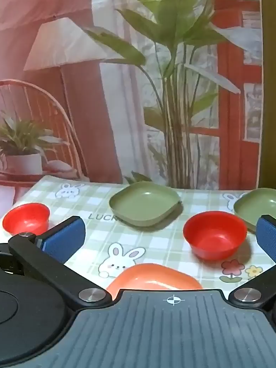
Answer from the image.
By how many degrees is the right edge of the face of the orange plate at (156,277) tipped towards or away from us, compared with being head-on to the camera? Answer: Towards us by 13 degrees
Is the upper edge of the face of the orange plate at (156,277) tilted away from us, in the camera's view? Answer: Yep
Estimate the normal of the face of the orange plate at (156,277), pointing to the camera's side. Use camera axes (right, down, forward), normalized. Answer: (-0.21, -0.81, -0.54)
